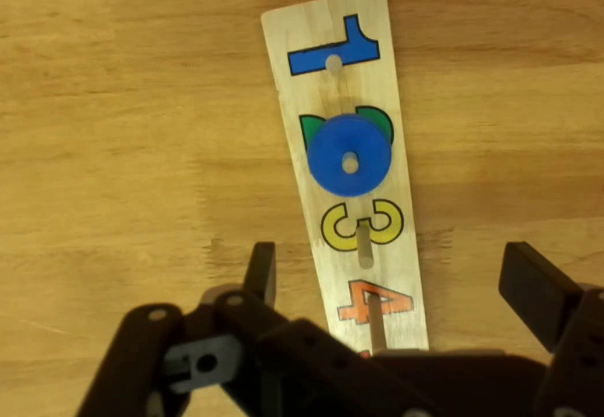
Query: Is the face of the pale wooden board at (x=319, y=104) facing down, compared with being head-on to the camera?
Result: yes
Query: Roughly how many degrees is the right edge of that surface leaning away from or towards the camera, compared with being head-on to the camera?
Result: 3 degrees towards
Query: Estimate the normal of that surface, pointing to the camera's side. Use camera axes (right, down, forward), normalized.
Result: (-0.09, 0.37, -0.92)
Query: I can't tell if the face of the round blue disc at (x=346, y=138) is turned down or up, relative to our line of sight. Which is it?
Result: down
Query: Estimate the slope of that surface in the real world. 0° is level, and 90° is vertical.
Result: 0 degrees
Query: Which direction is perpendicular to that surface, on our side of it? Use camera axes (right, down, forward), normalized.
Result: (-0.07, 0.37, -0.93)
